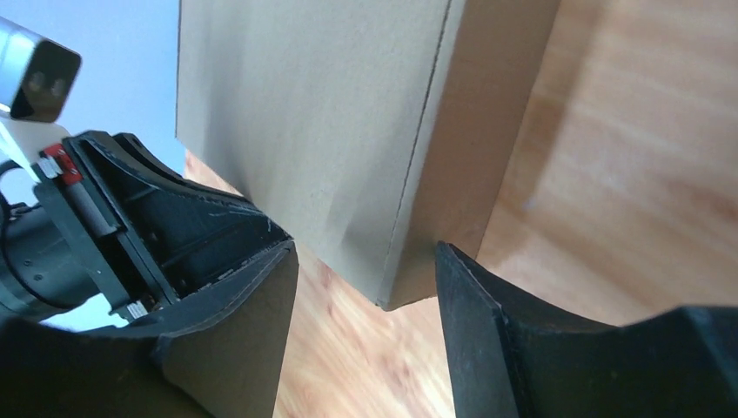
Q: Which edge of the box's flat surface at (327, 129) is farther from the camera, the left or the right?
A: The left edge.
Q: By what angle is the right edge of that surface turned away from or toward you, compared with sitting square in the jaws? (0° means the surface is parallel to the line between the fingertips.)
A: 46° toward me.
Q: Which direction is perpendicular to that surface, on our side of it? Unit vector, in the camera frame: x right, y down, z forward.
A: (-0.72, 0.11, -0.68)
